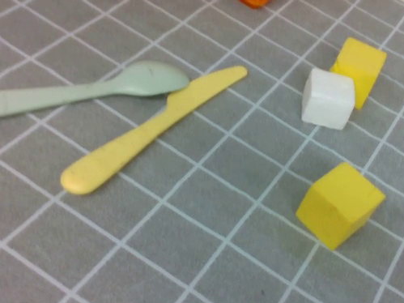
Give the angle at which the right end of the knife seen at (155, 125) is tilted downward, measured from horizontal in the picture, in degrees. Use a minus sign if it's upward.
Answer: -37
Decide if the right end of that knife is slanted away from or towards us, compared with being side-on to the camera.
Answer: Away from us
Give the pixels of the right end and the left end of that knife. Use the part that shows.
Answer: (240, 61) and (67, 191)
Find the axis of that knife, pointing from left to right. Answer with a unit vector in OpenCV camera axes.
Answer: (0.59, -0.52, 0.62)
